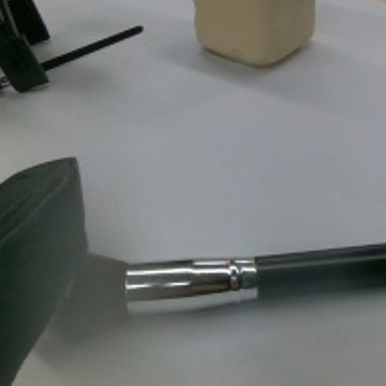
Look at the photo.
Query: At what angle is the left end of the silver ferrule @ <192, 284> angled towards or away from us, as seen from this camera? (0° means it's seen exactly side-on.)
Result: Away by 3°.
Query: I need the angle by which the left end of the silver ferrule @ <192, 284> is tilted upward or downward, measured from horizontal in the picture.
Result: Down by 6°.
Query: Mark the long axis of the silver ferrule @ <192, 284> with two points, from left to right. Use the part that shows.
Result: <126, 291> and <256, 277>
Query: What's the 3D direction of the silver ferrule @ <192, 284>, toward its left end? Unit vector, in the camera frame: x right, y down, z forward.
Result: x=-1.00, y=0.08, z=0.04
